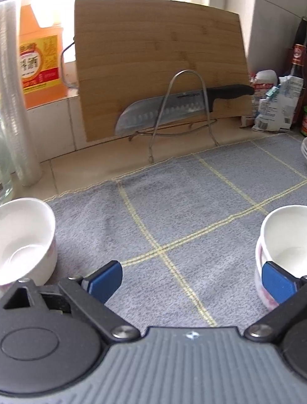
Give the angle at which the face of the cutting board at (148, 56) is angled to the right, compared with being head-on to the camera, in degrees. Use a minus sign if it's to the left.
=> 24
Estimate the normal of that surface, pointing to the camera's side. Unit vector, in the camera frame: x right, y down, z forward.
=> x=0.41, y=0.23, z=-0.88
